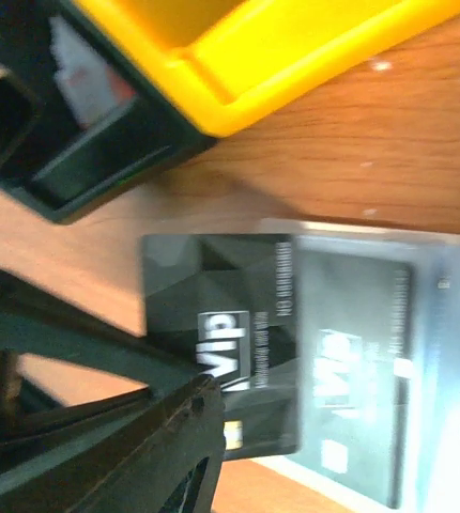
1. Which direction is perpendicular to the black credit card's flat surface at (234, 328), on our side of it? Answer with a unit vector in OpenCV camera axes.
x=-0.04, y=0.11, z=-0.99
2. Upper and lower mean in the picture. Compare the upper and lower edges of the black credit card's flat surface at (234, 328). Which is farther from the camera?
Lower
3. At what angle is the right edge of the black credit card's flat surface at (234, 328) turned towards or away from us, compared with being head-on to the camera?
Towards by 1°
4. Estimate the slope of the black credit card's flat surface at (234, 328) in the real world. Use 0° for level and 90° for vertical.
45°
